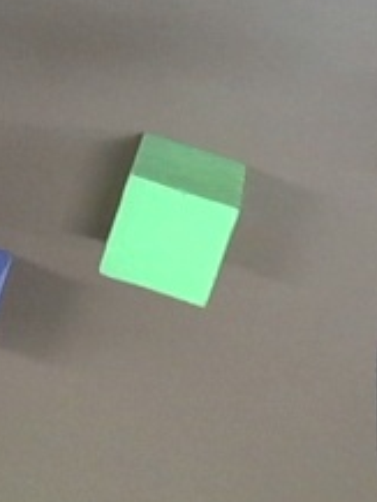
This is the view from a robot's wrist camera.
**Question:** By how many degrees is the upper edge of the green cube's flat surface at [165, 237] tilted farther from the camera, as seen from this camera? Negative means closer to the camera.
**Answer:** -27

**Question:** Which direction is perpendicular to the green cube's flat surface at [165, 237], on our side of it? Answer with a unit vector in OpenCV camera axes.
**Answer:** x=-0.07, y=0.47, z=-0.88

